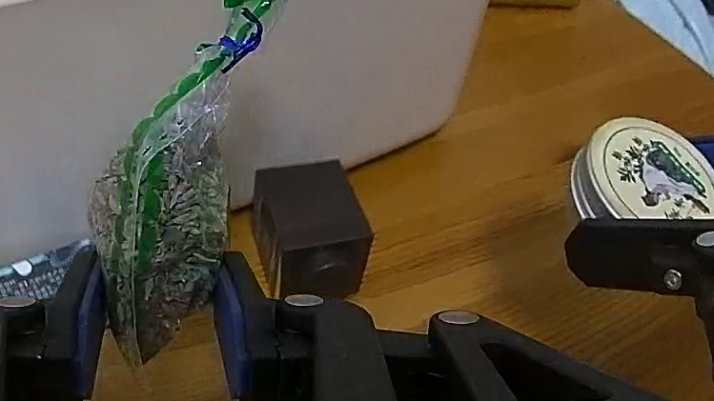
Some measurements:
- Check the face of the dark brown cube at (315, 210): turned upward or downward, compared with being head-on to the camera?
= Upward
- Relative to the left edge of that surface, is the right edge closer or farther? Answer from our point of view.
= Farther
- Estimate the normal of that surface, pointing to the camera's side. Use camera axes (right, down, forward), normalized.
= x=0.15, y=-0.72, z=-0.68
